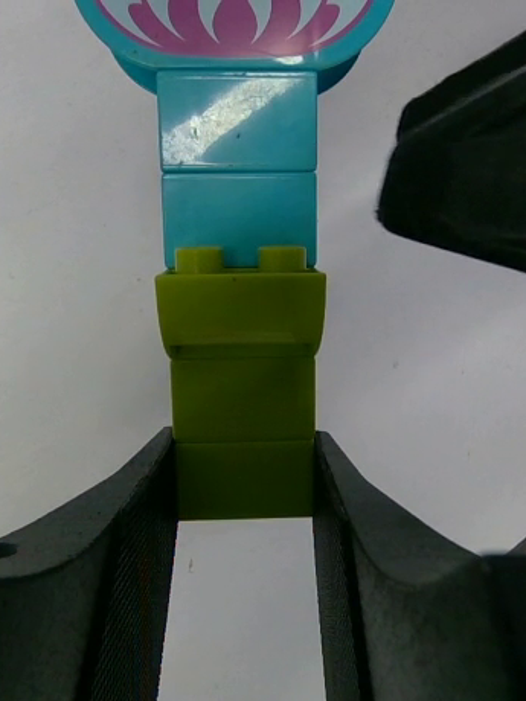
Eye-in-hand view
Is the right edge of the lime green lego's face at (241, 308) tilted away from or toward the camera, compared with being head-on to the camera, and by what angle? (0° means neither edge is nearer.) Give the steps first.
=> Normal (right, down, forward): (0.12, 0.35, -0.93)
Result: Away by 5°.
